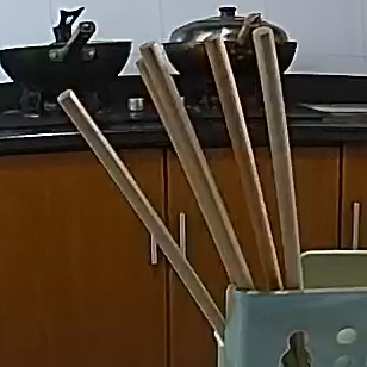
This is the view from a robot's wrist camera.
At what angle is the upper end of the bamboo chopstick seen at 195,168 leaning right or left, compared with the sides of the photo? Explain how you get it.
Ends: upper 141,45; lower 245,292
Result: Left by 23°.
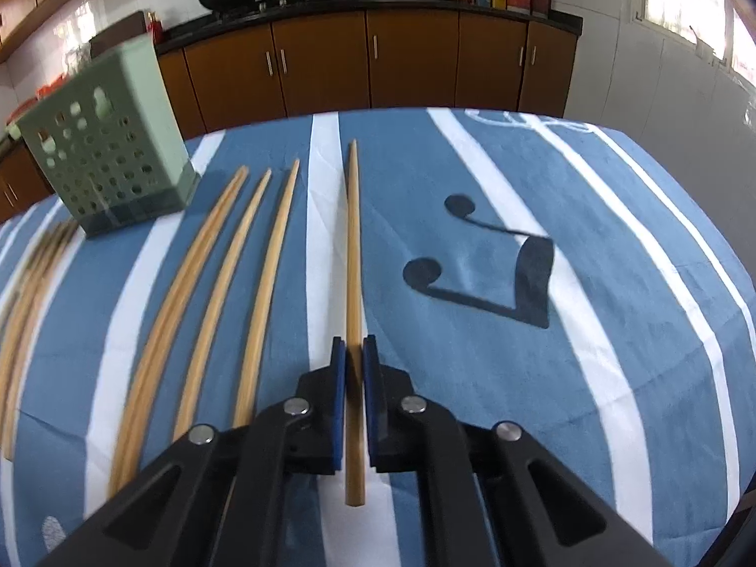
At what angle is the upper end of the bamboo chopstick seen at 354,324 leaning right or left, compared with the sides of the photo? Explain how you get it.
Ends: upper 353,140; lower 356,506
Result: Left by 1°.
